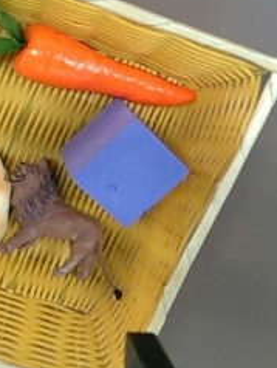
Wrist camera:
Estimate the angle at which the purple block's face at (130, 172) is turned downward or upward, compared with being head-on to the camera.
18 degrees downward

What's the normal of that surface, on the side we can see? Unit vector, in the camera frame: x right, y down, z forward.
x=0.20, y=0.33, z=-0.92

